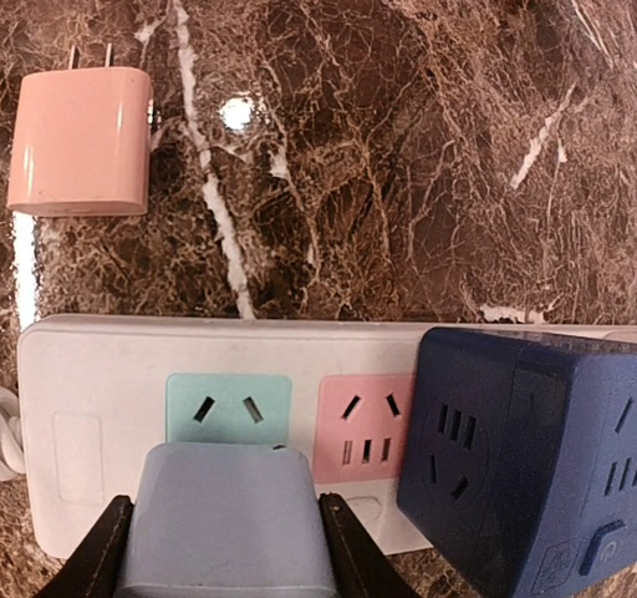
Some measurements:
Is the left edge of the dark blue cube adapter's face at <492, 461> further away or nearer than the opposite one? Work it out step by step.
Normal (right, down, forward): [-0.95, -0.06, -0.31]
Result: Further away
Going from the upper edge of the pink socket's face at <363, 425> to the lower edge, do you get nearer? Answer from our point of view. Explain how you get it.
Normal (right, down, forward): [0.29, 0.07, -0.96]
Result: No
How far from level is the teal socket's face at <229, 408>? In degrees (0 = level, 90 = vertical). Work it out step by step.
Normal (right, down, forward): [0.28, 0.05, -0.96]
Up: [0.27, 0.05, -0.96]
Result: 0°
